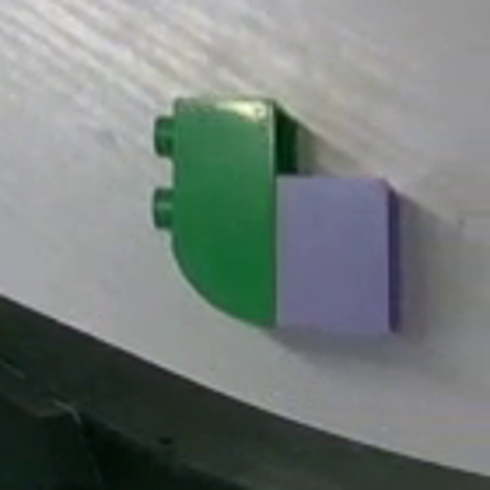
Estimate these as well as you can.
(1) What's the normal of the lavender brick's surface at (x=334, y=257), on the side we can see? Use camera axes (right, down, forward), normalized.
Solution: (-0.12, -0.06, -0.99)
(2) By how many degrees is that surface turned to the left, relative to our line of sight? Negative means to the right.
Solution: 4
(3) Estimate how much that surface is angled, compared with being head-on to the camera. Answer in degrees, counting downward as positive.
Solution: -3
